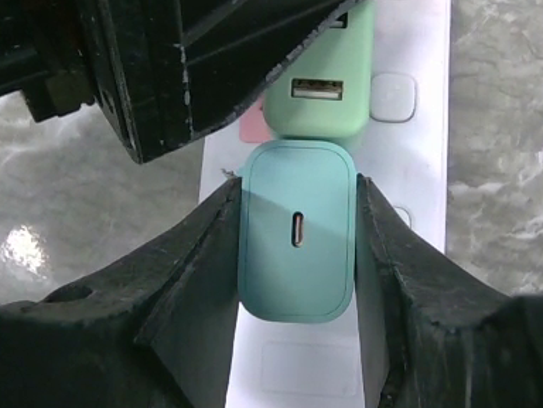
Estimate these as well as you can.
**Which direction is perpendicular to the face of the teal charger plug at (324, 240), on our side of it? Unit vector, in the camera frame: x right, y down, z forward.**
(-0.05, 0.01, -1.00)

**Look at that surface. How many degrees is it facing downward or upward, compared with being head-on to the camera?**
4 degrees down

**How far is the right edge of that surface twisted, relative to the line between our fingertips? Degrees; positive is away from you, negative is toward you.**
3

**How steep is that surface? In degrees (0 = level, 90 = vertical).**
6 degrees

